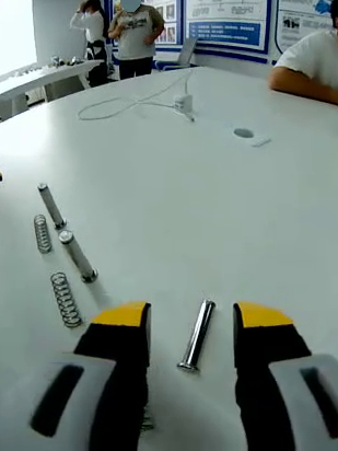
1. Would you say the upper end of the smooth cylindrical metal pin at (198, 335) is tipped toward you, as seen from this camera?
nope
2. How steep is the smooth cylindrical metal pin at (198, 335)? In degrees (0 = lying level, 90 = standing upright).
2°
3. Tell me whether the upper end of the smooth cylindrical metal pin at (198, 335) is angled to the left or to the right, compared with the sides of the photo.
right
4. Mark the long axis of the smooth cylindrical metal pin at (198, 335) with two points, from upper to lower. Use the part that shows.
(208, 300) and (187, 370)
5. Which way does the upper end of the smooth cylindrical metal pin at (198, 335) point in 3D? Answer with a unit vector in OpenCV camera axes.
(0.35, -0.68, 0.65)
